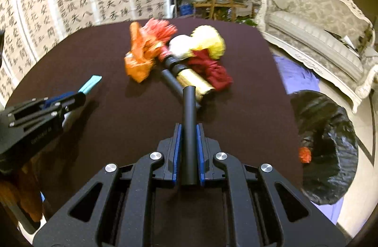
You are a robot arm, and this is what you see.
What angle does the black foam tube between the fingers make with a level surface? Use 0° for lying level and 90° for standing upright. 4°
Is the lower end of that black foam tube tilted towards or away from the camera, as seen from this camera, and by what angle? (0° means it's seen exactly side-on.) 26° towards
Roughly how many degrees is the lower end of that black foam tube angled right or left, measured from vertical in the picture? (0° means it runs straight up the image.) 1° left
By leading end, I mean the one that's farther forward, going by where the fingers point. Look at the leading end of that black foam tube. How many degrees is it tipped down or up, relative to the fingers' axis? 35° up
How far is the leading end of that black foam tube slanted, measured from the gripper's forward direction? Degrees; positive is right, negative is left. 1
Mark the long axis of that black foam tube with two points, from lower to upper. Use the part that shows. [188, 185] and [189, 85]
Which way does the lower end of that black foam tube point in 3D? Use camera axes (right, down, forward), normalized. (-0.01, 0.88, -0.47)
